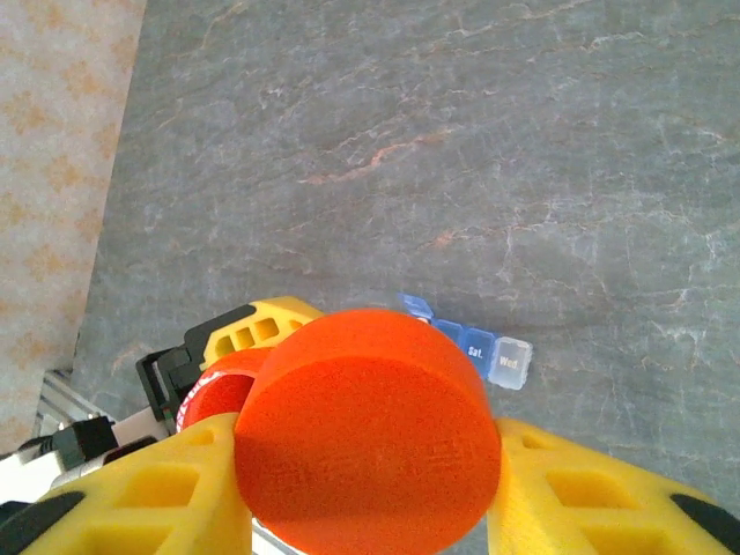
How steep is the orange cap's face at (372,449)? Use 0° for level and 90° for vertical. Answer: 32°.
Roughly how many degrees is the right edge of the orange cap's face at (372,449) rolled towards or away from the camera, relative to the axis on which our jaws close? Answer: Towards the camera by 2°.
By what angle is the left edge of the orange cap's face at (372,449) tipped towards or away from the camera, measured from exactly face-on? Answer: Away from the camera by 2°.
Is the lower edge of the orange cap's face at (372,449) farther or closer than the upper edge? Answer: Farther.
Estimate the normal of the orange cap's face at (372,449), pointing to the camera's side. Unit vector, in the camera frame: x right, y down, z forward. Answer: [-0.04, 0.29, -0.96]
